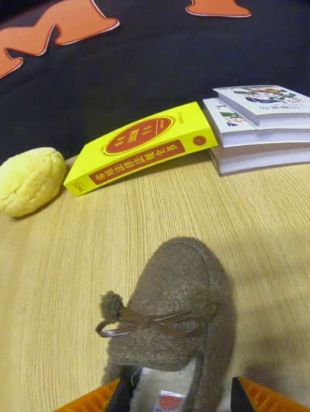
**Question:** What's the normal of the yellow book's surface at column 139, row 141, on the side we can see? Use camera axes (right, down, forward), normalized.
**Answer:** (-0.45, -0.66, -0.60)

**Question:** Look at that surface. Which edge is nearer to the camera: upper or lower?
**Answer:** the lower edge

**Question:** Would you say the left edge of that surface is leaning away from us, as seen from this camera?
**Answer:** yes

